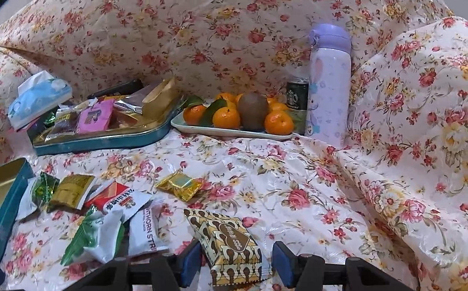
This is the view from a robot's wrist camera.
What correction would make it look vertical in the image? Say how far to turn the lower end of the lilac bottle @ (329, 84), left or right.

turn it right by 3°

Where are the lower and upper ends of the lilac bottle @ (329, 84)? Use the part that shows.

(323, 145) and (330, 23)

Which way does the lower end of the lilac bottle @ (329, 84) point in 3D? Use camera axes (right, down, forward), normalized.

x=-0.01, y=0.97, z=0.25

